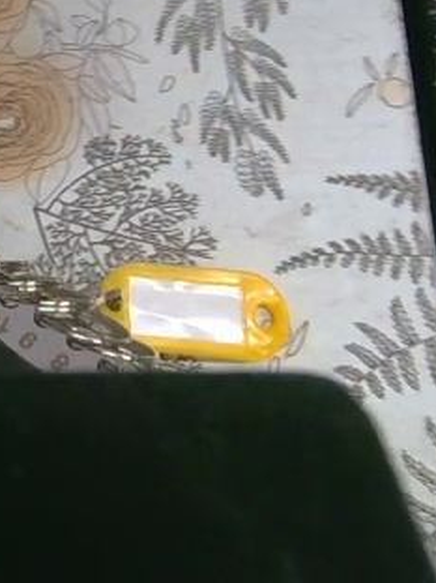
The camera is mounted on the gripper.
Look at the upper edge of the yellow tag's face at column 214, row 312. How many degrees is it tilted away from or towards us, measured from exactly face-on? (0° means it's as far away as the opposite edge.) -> away from us by 3 degrees
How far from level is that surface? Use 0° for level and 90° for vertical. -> 7 degrees
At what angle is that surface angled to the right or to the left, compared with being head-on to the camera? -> to the right by 17 degrees
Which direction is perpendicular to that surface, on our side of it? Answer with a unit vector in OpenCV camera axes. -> x=0.30, y=-0.07, z=-0.95
